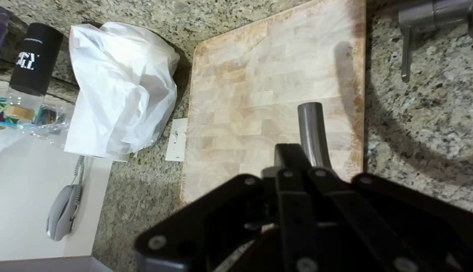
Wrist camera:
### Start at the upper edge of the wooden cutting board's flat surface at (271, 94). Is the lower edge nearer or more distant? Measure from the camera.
nearer

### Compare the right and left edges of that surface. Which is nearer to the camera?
right

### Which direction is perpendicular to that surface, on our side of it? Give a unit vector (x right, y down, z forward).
(-0.67, -0.15, -0.73)

